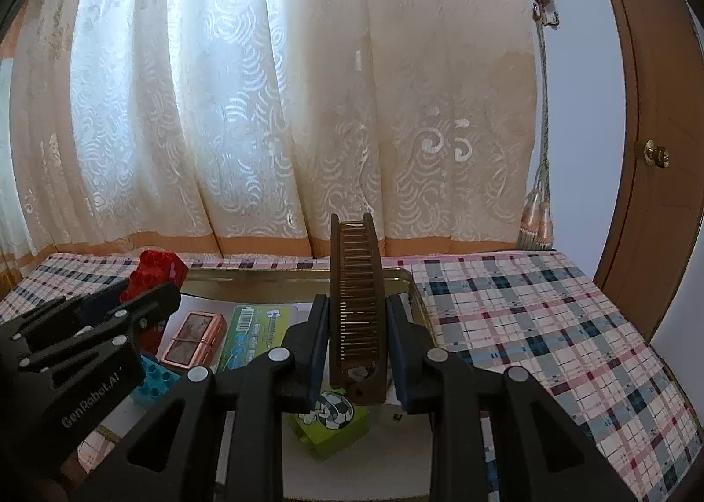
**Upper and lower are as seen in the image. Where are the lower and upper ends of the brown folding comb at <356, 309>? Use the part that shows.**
<359, 404> and <353, 213>

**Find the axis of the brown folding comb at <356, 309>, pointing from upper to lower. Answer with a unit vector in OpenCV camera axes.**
x=0.02, y=0.80, z=-0.60

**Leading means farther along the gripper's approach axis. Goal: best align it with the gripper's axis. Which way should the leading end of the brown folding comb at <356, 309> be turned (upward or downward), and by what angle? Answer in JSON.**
{"turn": "down", "degrees": 34}

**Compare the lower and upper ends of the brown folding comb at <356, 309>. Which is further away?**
Upper

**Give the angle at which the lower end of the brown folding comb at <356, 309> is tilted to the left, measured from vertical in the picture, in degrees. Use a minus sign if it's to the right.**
-2

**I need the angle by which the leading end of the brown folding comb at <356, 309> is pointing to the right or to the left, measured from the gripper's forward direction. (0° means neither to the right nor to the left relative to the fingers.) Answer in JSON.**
{"direction": "left", "degrees": 2}

